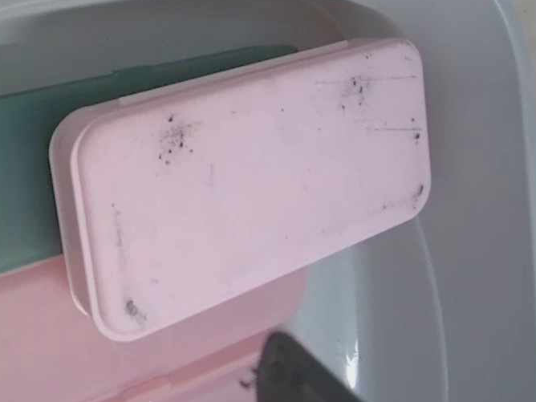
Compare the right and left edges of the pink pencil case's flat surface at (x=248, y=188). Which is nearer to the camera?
left
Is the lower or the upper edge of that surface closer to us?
upper
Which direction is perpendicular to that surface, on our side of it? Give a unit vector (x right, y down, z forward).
(0.69, 0.23, -0.69)
